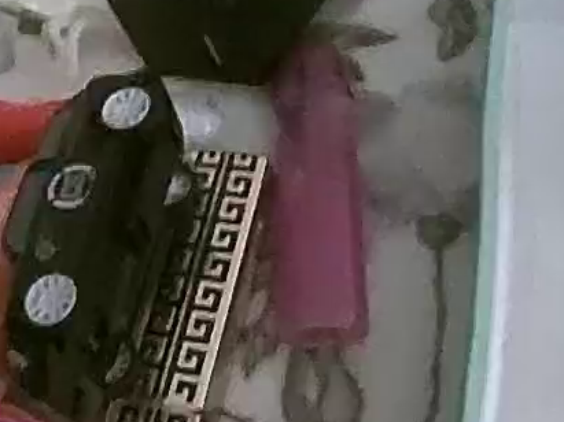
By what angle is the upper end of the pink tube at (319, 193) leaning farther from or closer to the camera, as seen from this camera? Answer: farther by 34°
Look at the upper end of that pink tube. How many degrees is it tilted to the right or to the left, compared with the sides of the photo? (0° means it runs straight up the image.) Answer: 0°
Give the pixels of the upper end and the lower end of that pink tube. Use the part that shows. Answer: (317, 44) and (316, 344)
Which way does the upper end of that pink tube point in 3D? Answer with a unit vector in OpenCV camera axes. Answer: x=0.03, y=-0.85, z=0.52
